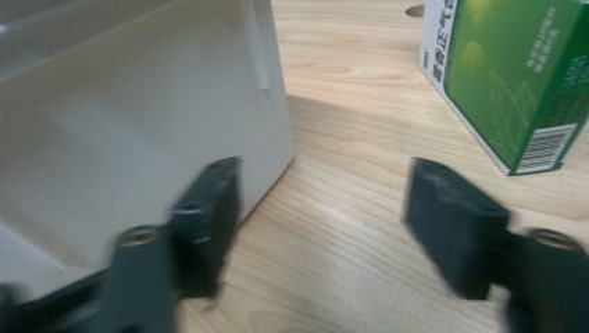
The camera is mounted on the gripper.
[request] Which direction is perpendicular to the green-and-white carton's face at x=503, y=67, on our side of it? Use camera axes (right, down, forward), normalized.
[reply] [-0.98, 0.17, 0.07]
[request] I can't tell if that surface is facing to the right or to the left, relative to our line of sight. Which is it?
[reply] To the left.
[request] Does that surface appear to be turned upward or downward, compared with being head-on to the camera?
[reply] Downward.
